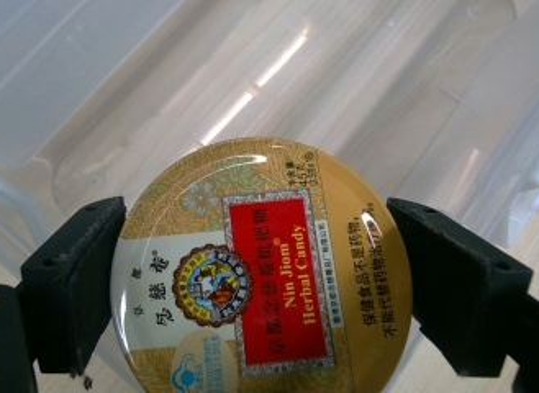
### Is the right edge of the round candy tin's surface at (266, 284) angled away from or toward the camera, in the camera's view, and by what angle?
7° away

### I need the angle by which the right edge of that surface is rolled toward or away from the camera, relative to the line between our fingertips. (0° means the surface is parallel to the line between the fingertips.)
0°

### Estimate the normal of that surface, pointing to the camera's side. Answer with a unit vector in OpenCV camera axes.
x=0.13, y=-0.18, z=-0.98

